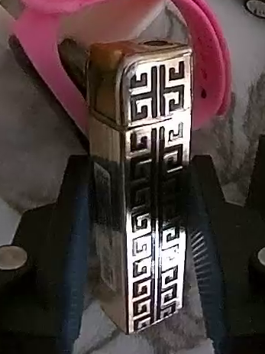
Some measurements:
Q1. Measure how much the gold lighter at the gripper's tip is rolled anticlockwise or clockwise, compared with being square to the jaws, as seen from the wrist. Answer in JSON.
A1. {"direction": "anticlockwise", "degrees": 1}

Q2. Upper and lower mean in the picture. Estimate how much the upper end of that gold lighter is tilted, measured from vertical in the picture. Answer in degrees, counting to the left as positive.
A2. 1

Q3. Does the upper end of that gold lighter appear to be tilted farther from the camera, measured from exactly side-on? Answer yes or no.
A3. no

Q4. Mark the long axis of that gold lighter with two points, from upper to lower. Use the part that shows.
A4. (x=140, y=40) and (x=142, y=332)

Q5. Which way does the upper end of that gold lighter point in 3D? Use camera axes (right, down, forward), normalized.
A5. [-0.02, -0.89, -0.46]

